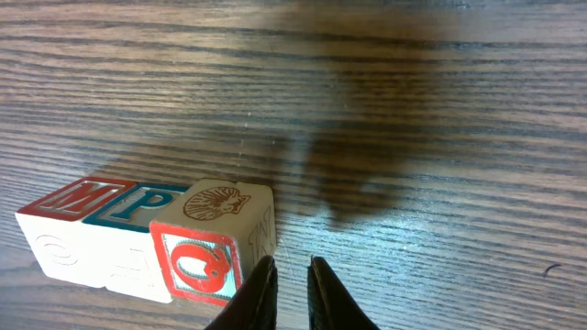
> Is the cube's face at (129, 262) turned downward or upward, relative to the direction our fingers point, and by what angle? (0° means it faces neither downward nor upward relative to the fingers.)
1° up
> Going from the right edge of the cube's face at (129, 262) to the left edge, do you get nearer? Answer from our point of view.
no
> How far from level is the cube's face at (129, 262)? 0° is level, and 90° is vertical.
1°
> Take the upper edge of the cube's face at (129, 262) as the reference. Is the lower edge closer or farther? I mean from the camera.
farther
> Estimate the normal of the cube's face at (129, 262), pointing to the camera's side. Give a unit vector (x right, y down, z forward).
[-0.25, 0.39, -0.88]
